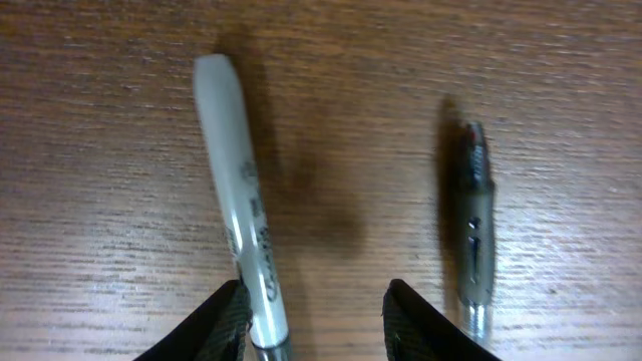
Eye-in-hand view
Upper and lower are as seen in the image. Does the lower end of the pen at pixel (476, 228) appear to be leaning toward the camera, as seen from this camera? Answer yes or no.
no
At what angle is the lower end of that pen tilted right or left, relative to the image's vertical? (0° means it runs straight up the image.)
1 deg right
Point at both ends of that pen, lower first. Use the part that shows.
(476, 342) and (474, 123)
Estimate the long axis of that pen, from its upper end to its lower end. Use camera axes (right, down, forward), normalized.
[0.18, 0.92, 0.35]
